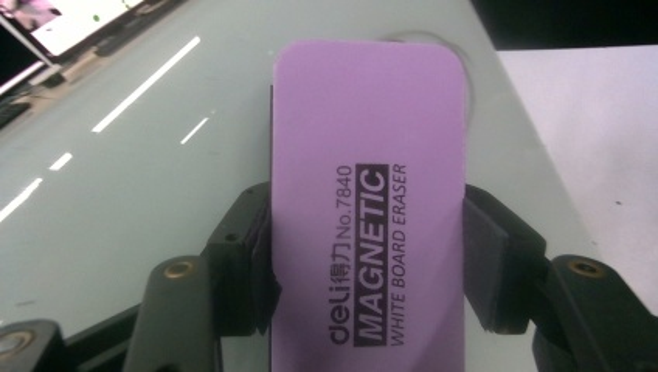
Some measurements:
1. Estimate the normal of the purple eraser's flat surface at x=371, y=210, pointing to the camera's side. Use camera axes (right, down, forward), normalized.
x=0.06, y=-0.02, z=-1.00
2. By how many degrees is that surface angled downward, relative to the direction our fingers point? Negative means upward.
-19
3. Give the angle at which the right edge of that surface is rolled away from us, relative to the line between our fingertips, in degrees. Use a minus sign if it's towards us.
4
